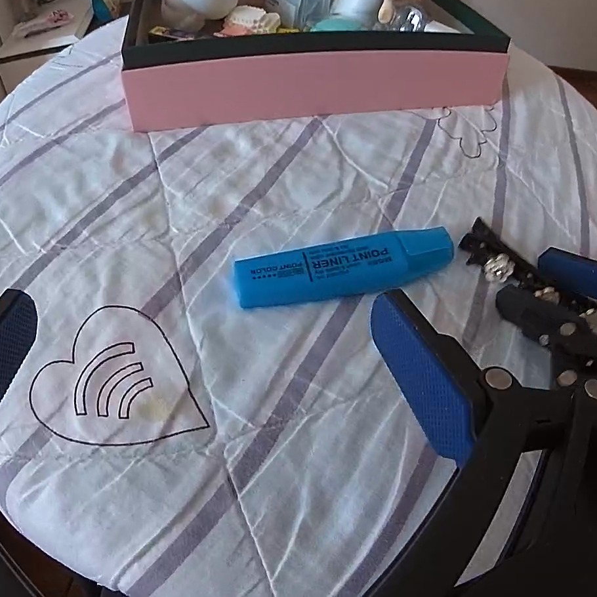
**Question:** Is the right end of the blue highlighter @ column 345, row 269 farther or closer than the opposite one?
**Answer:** farther

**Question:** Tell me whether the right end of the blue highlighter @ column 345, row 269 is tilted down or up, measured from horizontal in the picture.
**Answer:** up

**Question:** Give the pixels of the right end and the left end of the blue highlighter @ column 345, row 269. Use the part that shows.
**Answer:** column 453, row 245 and column 235, row 287

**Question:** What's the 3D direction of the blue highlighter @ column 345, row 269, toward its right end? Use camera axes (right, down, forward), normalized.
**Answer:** (0.97, -0.16, 0.18)

